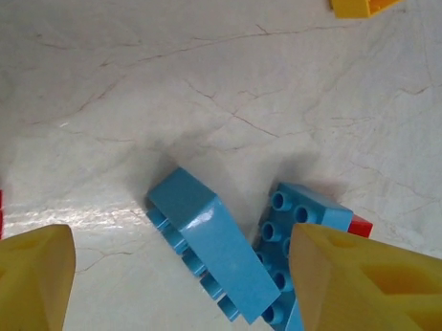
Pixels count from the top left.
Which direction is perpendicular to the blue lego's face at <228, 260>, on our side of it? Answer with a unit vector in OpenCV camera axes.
(0.51, 0.33, -0.79)

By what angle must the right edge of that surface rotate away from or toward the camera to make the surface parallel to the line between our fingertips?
turn it toward the camera by 25 deg

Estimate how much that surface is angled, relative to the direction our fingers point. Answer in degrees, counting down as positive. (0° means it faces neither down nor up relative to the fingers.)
-14

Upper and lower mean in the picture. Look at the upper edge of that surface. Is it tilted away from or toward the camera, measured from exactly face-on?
toward

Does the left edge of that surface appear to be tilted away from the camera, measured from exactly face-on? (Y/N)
N

